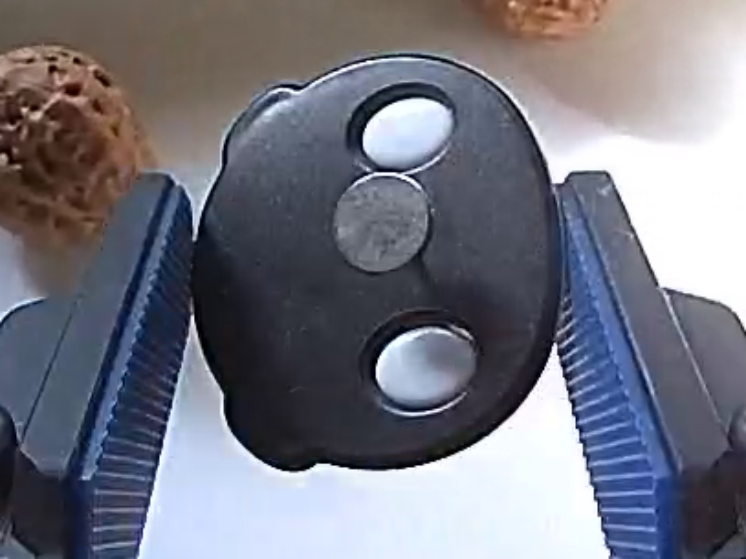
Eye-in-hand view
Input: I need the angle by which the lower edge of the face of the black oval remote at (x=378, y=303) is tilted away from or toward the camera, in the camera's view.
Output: Toward the camera by 11°.
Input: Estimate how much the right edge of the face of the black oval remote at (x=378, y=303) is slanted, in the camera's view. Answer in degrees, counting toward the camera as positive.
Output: 12
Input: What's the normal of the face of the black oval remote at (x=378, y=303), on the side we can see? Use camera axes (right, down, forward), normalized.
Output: [-0.22, -0.20, -0.96]
